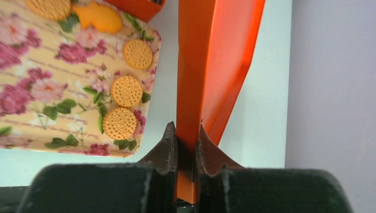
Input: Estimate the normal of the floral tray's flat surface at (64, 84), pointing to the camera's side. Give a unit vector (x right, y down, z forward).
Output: x=0.60, y=-0.04, z=-0.80
